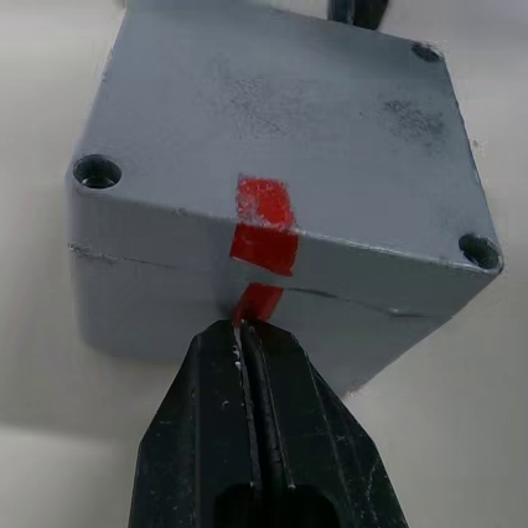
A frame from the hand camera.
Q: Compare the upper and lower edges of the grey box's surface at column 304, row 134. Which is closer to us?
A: The lower edge.
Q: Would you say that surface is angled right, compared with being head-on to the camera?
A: Yes.
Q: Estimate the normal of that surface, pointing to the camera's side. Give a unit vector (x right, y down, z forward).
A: [0.28, -0.59, -0.76]
